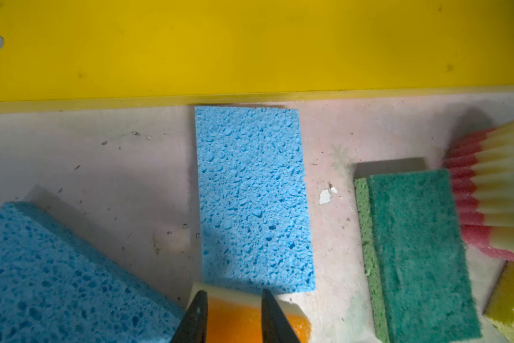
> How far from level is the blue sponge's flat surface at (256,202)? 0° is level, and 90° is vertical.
1 deg
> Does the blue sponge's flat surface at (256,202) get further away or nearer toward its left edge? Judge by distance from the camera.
Nearer
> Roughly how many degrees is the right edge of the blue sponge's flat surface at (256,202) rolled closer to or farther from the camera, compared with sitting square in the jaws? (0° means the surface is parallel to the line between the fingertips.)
Farther from the camera by 7 deg
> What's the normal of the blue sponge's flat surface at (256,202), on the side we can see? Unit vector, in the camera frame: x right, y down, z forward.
(0.25, -0.18, -0.95)
